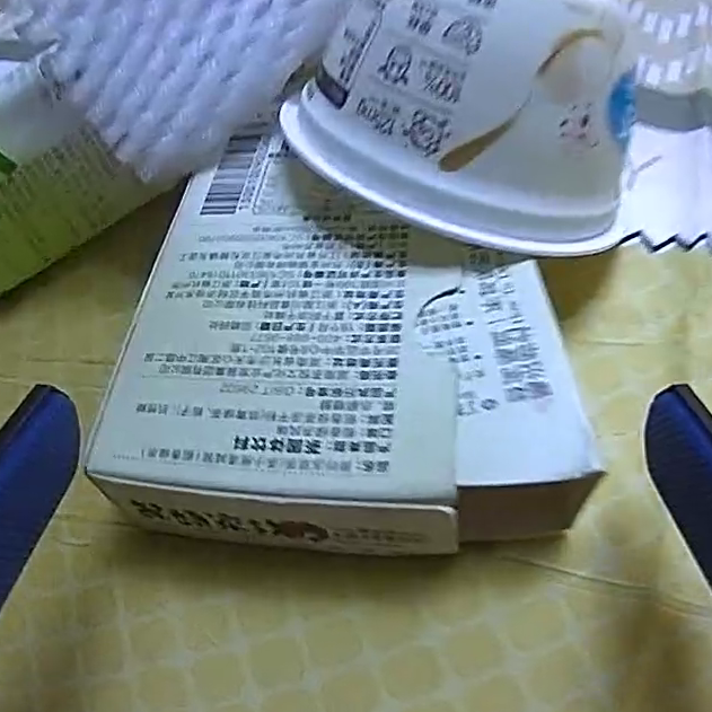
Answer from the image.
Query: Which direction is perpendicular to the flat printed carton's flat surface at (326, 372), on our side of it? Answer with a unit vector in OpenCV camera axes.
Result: [-0.16, -0.55, -0.82]
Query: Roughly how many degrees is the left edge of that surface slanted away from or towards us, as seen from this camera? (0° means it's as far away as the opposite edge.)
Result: 13 degrees away from us.
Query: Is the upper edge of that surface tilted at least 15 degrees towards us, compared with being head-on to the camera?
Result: Nope.
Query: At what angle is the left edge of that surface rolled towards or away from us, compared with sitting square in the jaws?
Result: 9 degrees away from us.
